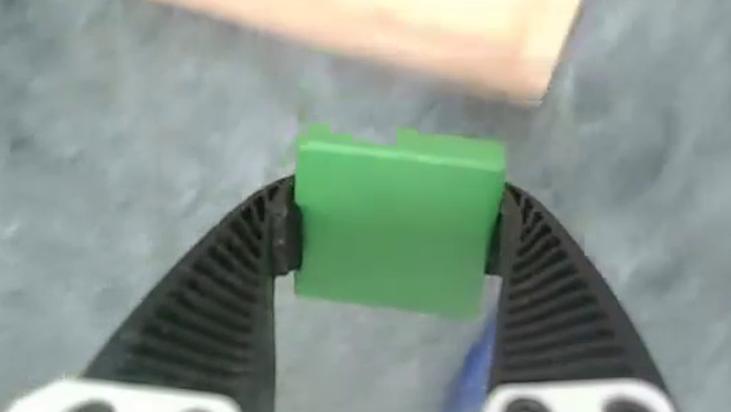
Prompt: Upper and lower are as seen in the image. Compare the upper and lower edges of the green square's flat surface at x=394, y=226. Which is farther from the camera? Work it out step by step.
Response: Normal (right, down, forward): (-0.10, 0.52, -0.85)
Result: lower

